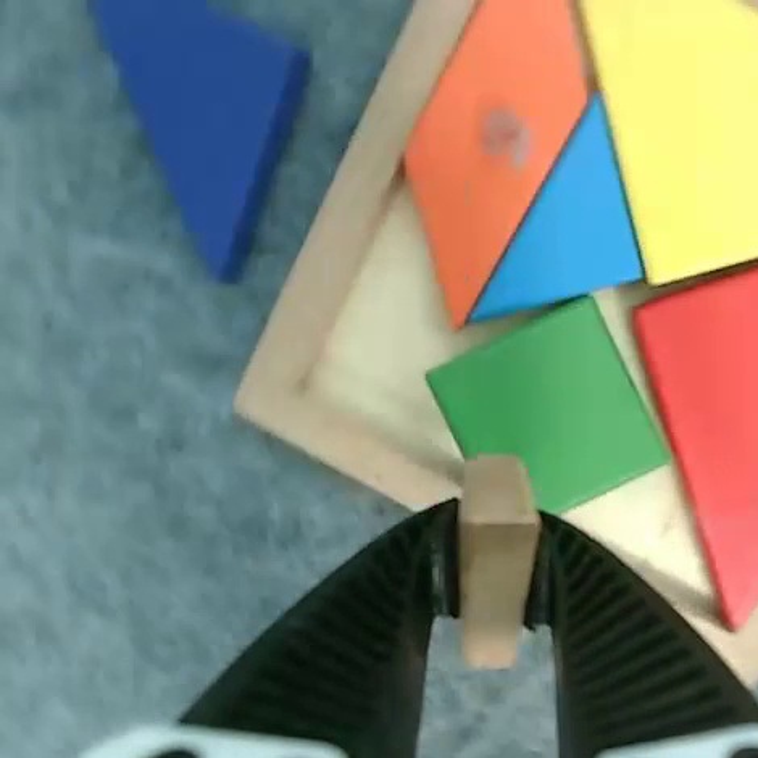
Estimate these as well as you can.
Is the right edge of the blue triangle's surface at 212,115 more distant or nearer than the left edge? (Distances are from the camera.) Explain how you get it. Normal (right, down, forward): (-0.29, 0.17, -0.94)
Result: Nearer.
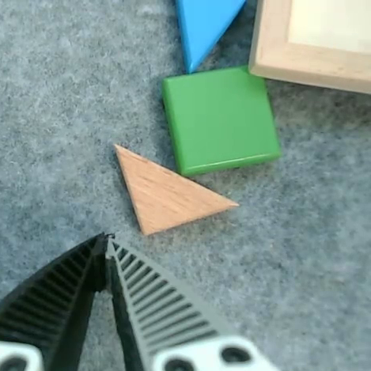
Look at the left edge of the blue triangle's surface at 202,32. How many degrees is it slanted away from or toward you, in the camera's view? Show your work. Normal (right, down, forward): (0.12, -0.06, -0.99)
Result: 9° toward.
